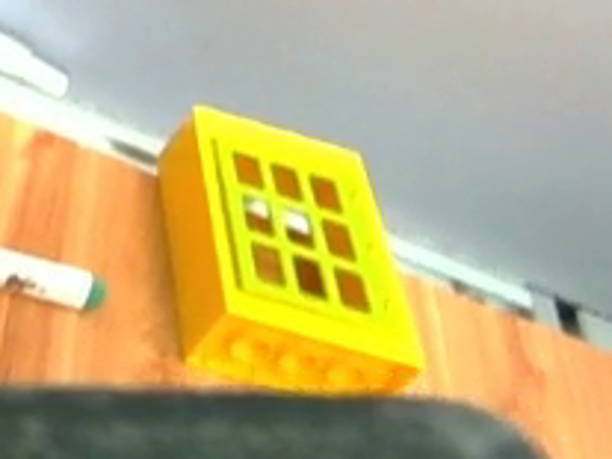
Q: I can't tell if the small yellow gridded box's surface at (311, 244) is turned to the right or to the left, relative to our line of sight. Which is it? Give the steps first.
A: Normal (right, down, forward): [0.49, -0.62, -0.61]
Result: right
